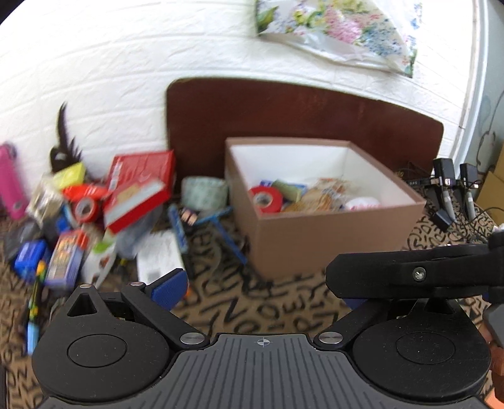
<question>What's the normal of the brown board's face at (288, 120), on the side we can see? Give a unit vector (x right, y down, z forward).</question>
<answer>(0.22, 0.51, -0.83)</answer>
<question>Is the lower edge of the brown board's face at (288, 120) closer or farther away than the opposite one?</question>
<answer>farther away</answer>
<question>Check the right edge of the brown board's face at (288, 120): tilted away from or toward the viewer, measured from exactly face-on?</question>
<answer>away from the viewer</answer>
